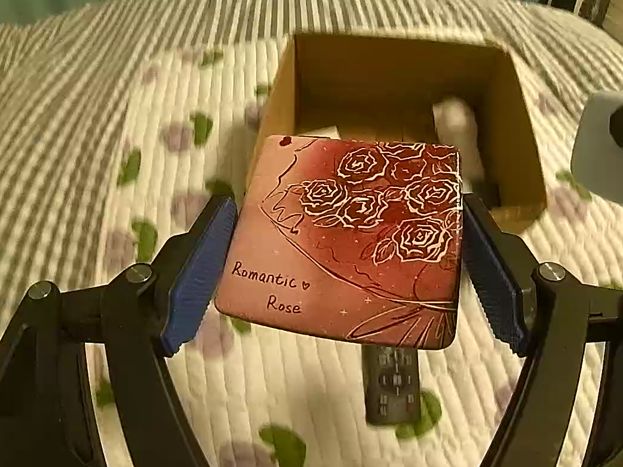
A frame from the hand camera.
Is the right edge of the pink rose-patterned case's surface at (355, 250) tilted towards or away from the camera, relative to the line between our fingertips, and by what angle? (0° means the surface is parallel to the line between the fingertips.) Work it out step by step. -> Normal (right, down, forward): x=-0.13, y=-0.36, z=-0.92
Line between the fingertips: x=1.00, y=0.02, z=-0.07
Result: 4 degrees towards.
